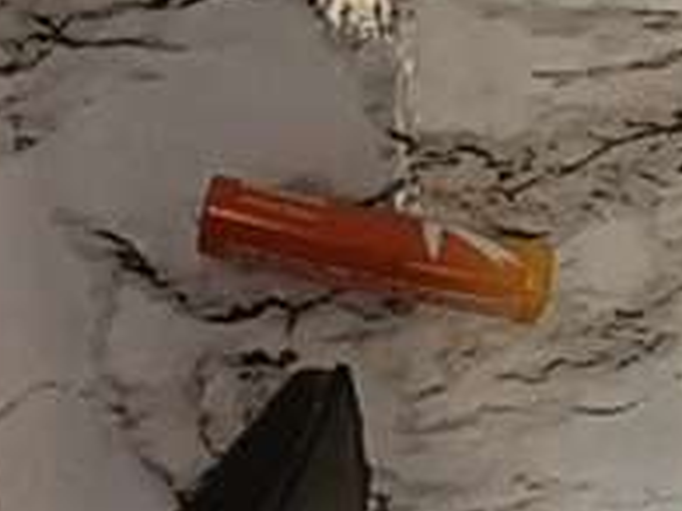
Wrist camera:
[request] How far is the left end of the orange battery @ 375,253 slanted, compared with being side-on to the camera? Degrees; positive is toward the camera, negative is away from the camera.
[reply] 1
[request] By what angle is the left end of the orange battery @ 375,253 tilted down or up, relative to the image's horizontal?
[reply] up by 12°
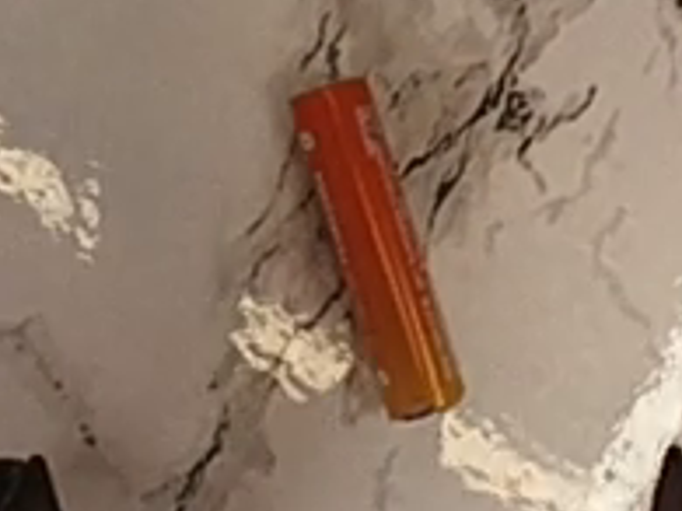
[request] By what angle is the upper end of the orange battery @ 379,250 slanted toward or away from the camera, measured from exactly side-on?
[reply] toward by 6°
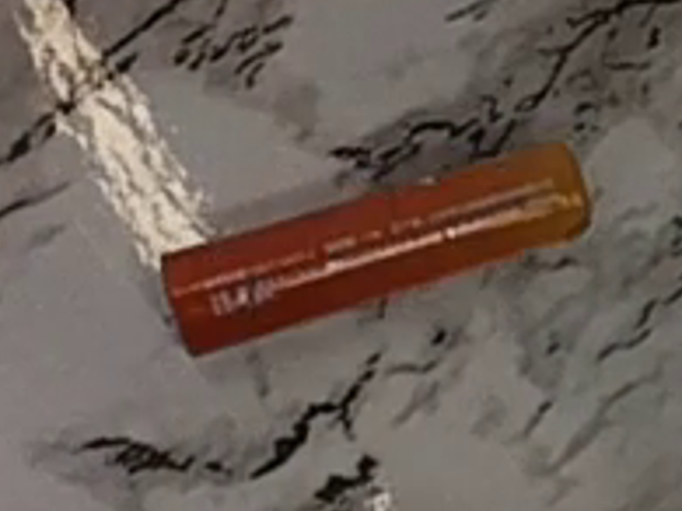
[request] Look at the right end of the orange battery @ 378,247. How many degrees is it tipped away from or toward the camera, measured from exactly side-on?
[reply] away by 5°
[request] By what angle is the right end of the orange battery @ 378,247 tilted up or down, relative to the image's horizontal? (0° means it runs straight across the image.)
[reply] up by 17°
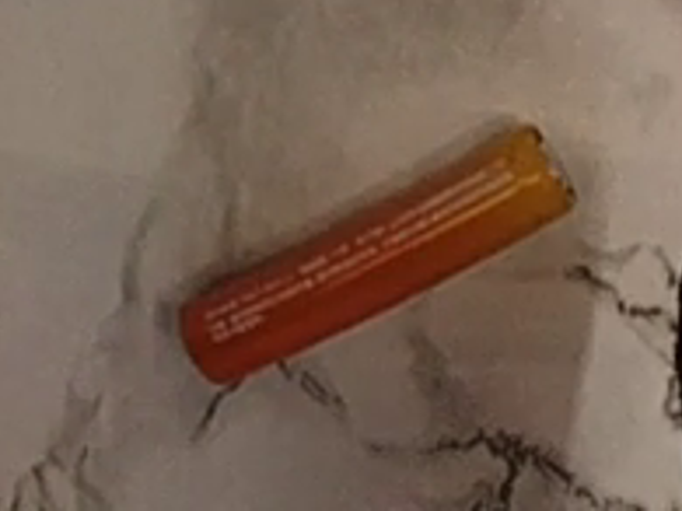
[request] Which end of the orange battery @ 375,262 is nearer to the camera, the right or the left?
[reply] right
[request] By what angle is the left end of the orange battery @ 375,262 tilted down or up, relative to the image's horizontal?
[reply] down by 27°
